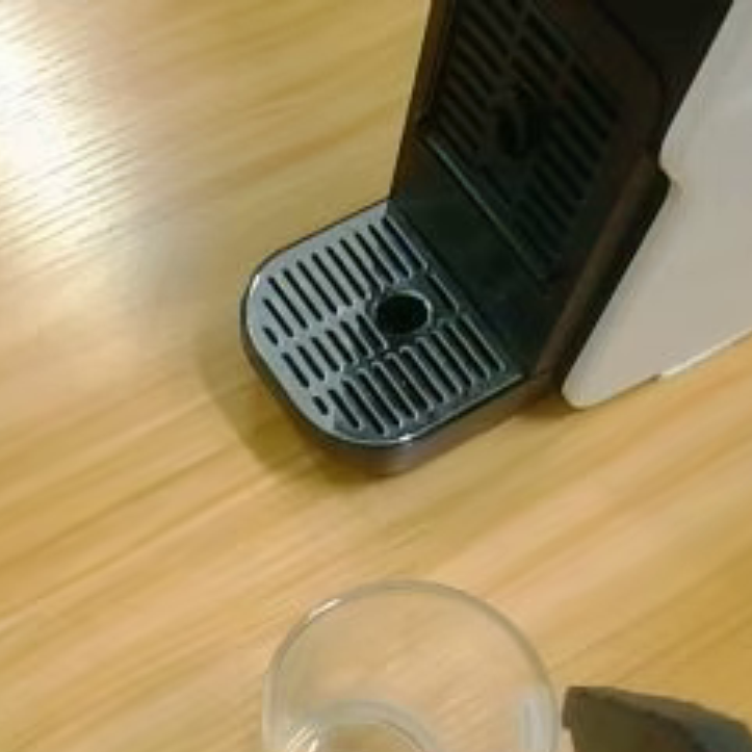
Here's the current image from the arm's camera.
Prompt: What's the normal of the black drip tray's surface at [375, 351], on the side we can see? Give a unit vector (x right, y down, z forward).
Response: (0.11, -0.56, -0.82)

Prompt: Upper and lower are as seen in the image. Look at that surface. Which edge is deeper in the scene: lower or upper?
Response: upper

